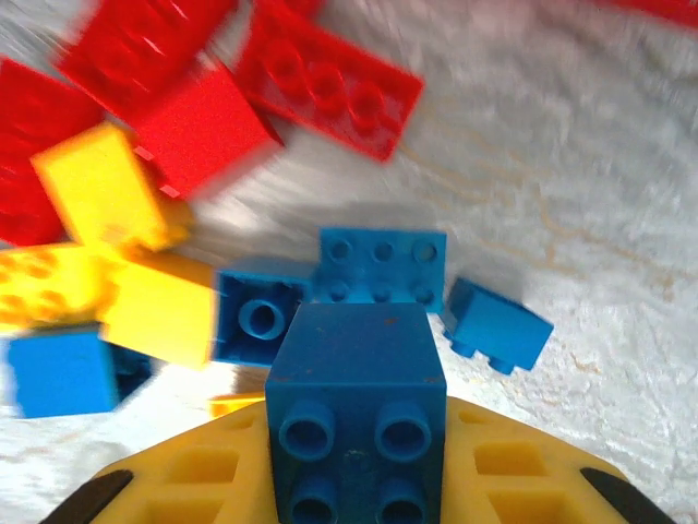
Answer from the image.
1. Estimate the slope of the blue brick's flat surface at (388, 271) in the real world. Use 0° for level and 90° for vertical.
2 deg
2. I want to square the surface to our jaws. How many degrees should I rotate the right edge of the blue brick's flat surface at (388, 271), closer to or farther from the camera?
turn it farther from the camera by 1 deg
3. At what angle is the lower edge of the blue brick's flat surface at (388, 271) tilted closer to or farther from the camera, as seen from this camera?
farther by 7 deg
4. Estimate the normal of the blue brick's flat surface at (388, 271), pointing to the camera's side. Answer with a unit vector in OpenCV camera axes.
[-0.02, 0.09, -1.00]
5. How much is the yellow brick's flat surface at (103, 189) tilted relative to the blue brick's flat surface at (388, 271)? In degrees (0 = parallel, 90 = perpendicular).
3 deg
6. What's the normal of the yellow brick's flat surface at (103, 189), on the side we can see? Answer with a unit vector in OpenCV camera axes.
[-0.02, 0.15, -0.99]
